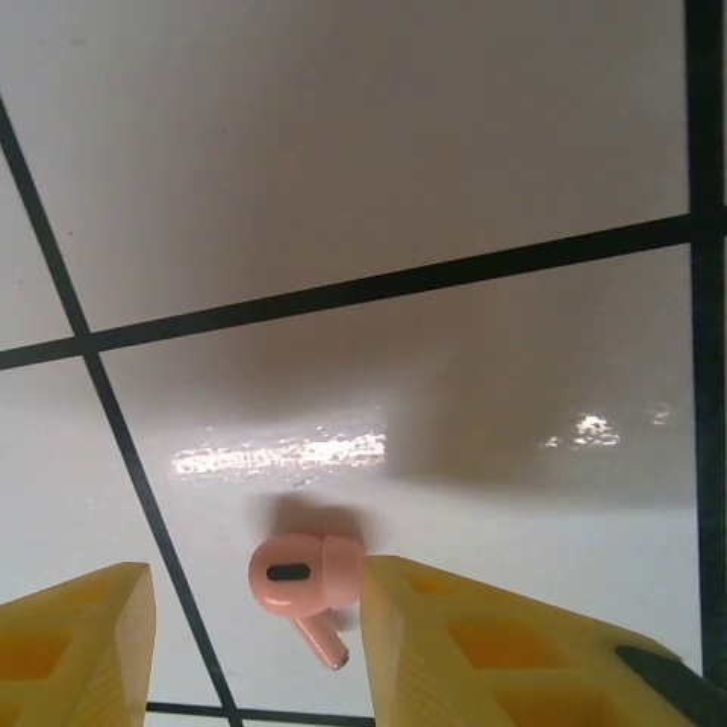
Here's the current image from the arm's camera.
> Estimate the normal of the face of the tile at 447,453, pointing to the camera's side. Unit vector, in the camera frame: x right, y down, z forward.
(-0.11, 0.39, -0.91)
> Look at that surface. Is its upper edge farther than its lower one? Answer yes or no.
No
